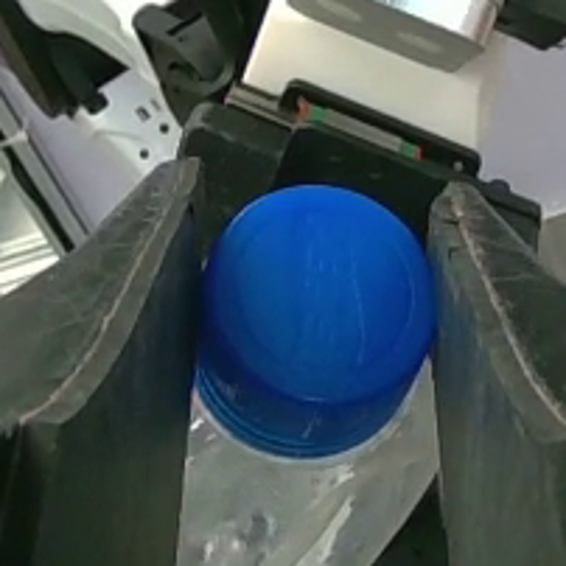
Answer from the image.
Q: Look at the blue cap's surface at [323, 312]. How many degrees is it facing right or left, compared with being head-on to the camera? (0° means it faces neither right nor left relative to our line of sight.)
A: right by 7 degrees
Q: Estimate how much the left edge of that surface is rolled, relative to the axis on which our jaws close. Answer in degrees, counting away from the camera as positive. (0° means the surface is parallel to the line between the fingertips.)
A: -7
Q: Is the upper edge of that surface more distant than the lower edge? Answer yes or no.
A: yes
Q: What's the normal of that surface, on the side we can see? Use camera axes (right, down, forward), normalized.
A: (0.09, -0.31, -0.95)
